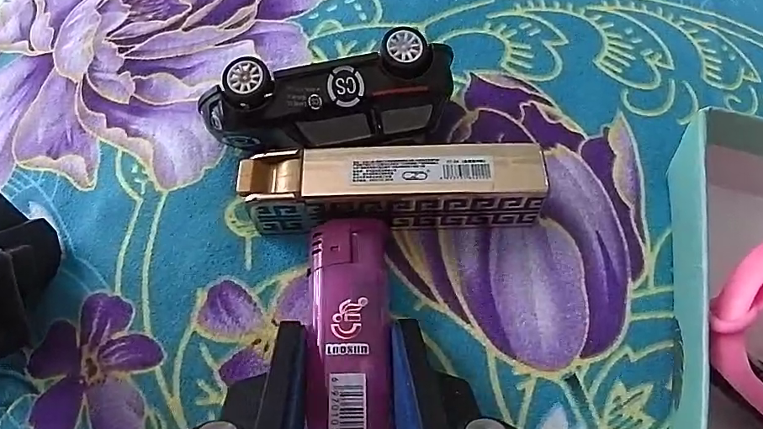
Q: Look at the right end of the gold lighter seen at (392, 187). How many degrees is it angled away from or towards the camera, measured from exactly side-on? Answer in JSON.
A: {"direction": "away", "degrees": 1}
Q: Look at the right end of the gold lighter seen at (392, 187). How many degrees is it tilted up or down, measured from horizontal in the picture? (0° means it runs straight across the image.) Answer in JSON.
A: {"direction": "up", "degrees": 1}
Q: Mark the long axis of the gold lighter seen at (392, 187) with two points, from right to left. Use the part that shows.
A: (548, 185) and (236, 189)
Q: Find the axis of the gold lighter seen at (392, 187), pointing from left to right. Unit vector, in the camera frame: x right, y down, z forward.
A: x=1.00, y=-0.01, z=0.00
